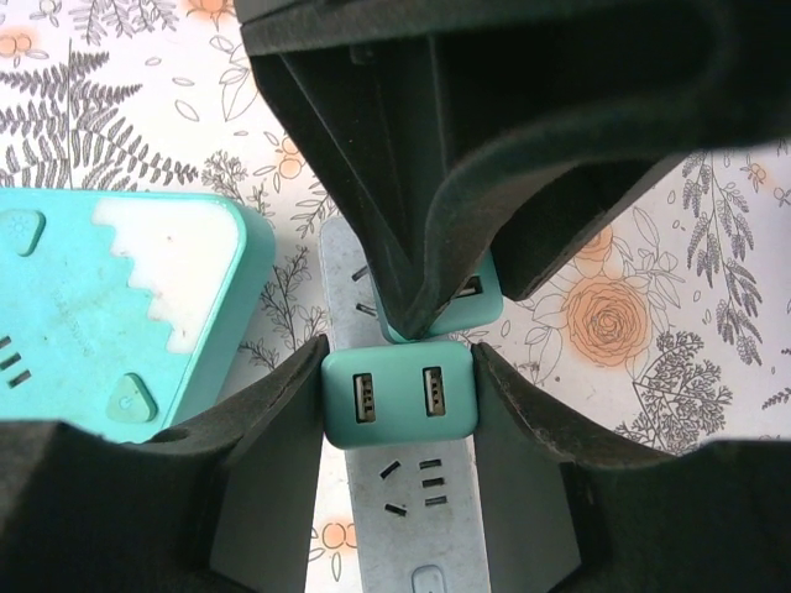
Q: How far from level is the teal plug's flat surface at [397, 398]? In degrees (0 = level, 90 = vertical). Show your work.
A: Normal (right, down, forward): [-0.02, -0.09, -1.00]
Up: [0.12, -0.14, -0.98]
Result: 9°
